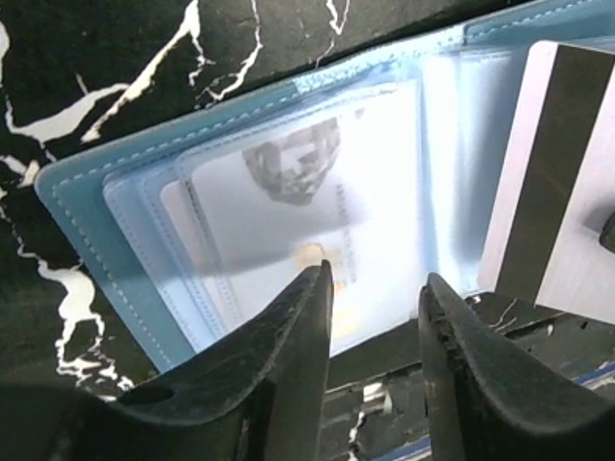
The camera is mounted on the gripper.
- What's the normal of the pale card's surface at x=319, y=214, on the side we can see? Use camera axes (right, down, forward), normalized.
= x=0.36, y=0.62, z=-0.69
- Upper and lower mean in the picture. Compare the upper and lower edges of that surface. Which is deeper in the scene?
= Lower
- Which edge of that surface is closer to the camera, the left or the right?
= Left
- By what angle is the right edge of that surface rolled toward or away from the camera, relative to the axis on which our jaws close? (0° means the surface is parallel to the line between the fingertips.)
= 27° away
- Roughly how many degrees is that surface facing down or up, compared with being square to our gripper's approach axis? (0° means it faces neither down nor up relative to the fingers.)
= 9° up
